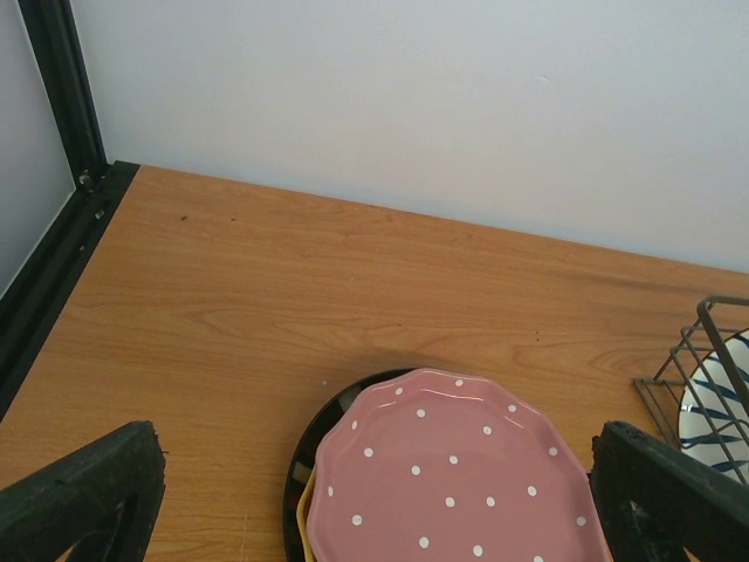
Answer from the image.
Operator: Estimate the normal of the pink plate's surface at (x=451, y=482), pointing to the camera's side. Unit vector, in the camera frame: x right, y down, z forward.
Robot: x=0.18, y=-0.62, z=-0.76
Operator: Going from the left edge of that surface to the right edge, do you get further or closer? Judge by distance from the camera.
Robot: Further.
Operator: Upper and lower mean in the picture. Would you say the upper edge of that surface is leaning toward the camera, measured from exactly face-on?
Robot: No.
